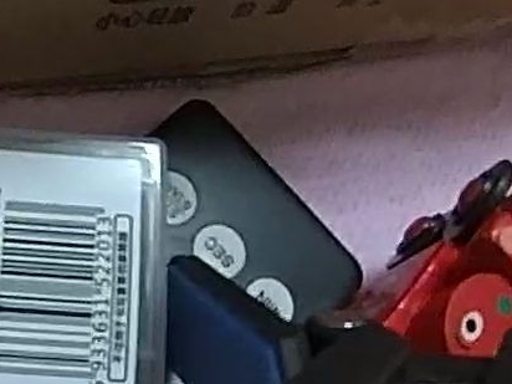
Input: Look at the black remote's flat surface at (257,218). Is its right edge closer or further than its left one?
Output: further
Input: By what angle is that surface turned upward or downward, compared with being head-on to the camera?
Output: 24 degrees up
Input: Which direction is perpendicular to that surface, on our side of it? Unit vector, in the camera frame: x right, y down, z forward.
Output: x=0.42, y=-0.40, z=-0.81
